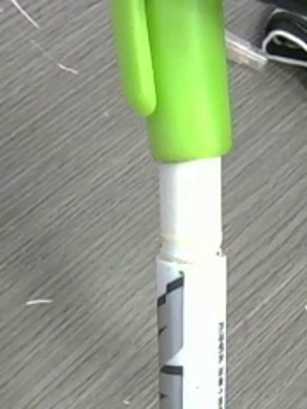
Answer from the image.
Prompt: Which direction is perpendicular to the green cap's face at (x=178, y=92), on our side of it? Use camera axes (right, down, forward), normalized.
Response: [-0.03, 0.16, -0.99]

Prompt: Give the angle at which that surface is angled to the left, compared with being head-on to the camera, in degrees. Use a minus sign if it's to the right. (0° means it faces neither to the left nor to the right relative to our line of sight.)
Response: 0

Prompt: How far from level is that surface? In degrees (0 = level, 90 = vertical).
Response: 37°

